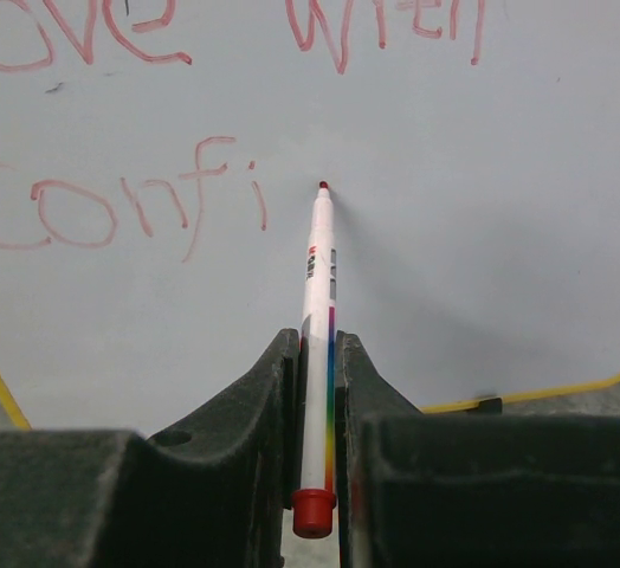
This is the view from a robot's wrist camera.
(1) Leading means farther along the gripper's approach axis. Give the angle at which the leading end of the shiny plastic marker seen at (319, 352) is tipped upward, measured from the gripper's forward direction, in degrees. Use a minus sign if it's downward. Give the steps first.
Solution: Ends: upper (323, 181); lower (315, 537)
Axis, lower to upper (right, down, forward): (0.03, -0.62, 0.78)
Fingers: (0.04, -0.77, 0.64)
Result: -12
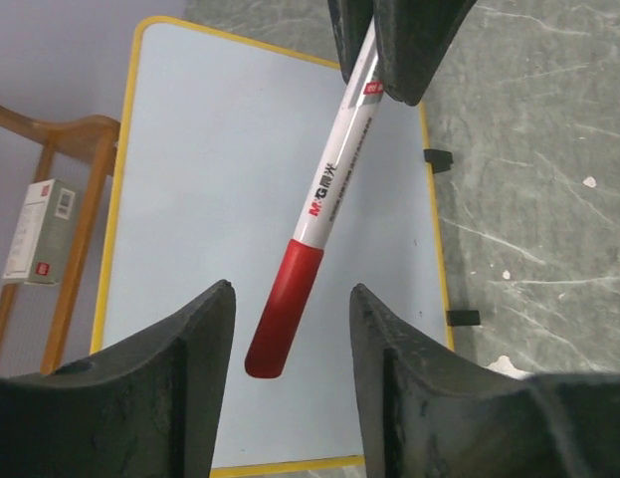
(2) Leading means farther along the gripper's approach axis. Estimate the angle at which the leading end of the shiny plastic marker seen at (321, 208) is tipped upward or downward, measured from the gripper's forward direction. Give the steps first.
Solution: Ends: upper (386, 26); lower (259, 379)
Axis, lower to upper (right, down, forward): (0.34, -0.94, -0.10)
Fingers: (0.01, -0.77, 0.64)
Result: up by 45 degrees
